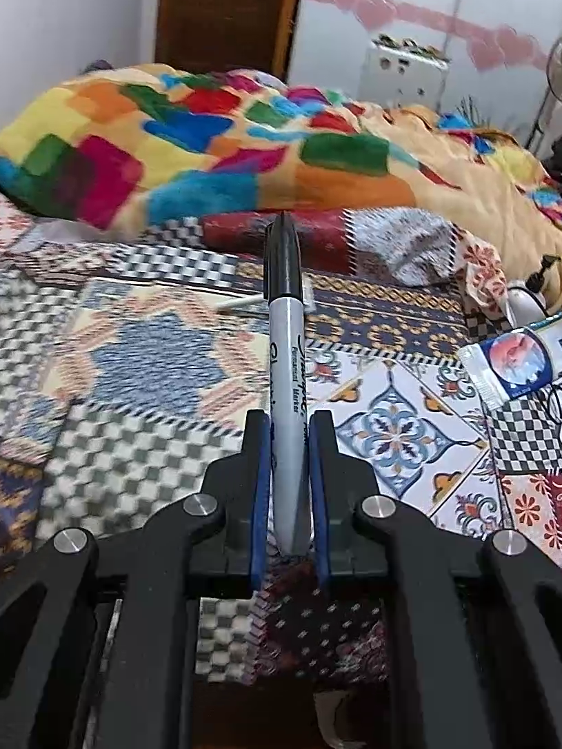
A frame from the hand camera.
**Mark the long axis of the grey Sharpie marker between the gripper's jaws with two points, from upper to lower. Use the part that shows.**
(283, 213) and (292, 557)

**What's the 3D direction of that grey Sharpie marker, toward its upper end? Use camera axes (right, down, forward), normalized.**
[-0.02, -0.90, 0.44]

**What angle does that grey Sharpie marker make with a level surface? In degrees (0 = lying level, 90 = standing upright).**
11°

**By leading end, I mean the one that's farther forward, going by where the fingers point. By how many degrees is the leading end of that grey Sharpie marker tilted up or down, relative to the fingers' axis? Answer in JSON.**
{"direction": "up", "degrees": 41}

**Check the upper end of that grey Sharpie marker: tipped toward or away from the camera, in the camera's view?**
away

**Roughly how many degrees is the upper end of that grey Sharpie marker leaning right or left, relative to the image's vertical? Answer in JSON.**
{"direction": "left", "degrees": 2}

